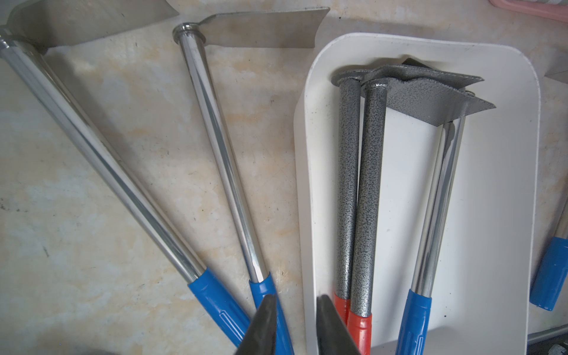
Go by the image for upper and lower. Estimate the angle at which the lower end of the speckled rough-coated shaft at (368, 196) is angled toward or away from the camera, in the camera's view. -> away from the camera by 4°
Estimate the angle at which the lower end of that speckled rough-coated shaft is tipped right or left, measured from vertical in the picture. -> left by 4°
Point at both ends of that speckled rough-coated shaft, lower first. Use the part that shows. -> (359, 316) and (376, 79)
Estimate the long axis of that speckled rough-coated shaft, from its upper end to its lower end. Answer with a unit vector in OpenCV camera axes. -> (-0.07, 1.00, 0.00)
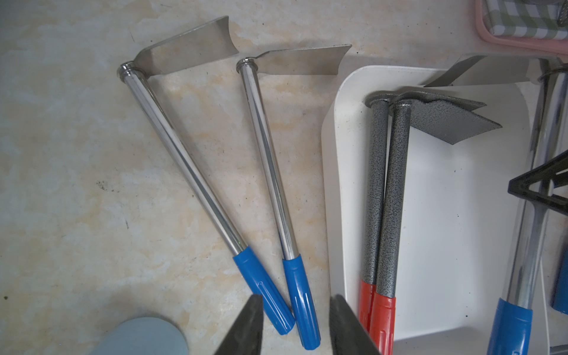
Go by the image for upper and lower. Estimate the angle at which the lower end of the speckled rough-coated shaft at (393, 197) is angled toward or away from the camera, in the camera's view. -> toward the camera by 7°
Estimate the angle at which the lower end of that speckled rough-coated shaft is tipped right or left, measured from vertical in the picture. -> left by 5°
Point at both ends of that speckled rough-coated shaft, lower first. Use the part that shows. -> (384, 296) and (403, 100)
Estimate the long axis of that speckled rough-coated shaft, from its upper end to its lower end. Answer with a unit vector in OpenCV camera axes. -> (-0.16, 0.98, -0.12)
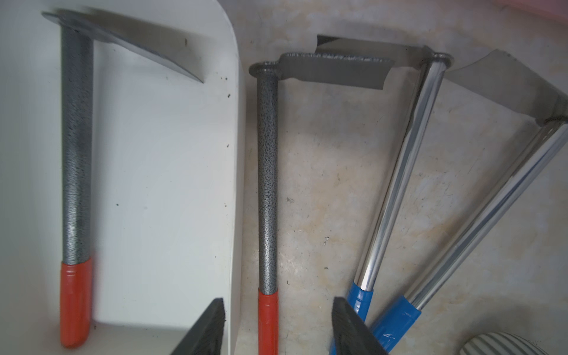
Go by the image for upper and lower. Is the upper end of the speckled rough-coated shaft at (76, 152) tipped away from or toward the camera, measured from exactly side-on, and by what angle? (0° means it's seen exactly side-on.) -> toward the camera by 10°
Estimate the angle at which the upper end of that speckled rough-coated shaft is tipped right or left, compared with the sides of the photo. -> 0°
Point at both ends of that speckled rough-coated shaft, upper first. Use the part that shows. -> (76, 31) and (75, 264)
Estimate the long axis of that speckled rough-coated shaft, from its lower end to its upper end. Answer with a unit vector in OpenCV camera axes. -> (0.19, -0.97, -0.14)
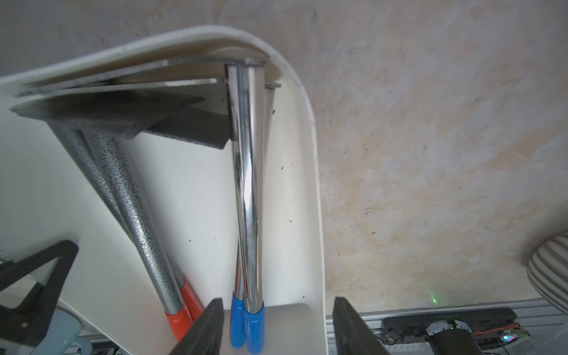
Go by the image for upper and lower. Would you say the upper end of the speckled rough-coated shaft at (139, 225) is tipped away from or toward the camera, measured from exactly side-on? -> toward the camera
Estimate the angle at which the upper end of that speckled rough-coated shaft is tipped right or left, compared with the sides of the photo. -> left by 23°
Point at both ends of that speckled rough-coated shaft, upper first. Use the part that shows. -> (99, 129) and (176, 313)
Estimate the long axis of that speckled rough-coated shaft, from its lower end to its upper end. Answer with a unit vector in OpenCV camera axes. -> (0.00, -0.89, -0.45)
